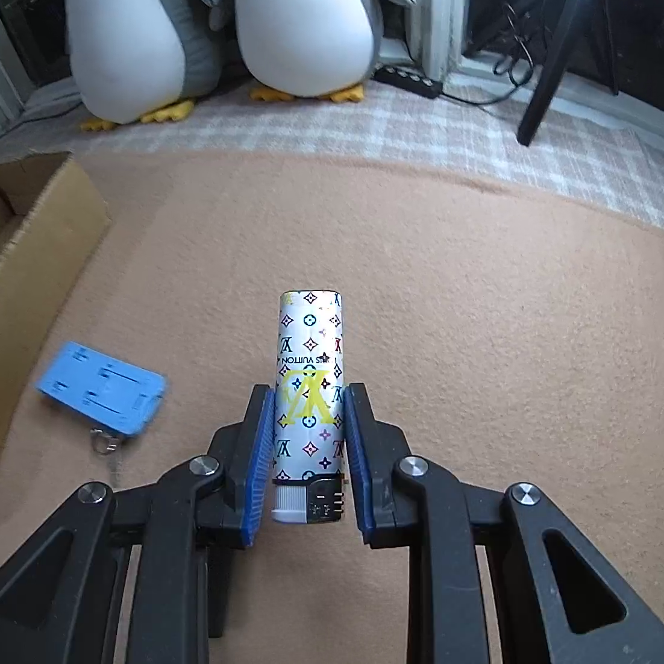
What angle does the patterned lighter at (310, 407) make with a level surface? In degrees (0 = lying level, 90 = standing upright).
8 degrees
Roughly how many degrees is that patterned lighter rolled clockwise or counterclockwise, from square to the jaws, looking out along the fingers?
0 degrees
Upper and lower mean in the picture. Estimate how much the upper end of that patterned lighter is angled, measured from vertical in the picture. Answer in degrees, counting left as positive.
0
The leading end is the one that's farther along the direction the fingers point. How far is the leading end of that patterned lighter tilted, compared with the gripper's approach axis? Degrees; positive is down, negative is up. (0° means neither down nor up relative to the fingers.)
-52
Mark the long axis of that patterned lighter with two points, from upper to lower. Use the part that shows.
(310, 290) and (309, 523)
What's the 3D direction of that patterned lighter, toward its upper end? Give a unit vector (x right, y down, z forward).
x=-0.02, y=-0.95, z=0.32
